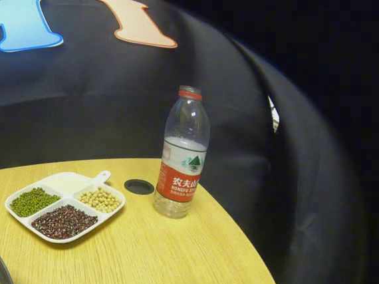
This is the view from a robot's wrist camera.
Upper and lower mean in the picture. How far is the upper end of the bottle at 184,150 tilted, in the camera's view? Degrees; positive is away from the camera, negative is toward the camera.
-9
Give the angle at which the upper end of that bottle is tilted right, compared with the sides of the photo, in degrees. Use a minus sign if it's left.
8
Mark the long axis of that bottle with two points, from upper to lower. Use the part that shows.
186,85 and 169,216
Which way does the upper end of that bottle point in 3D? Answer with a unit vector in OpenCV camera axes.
[0.19, -0.98, -0.09]
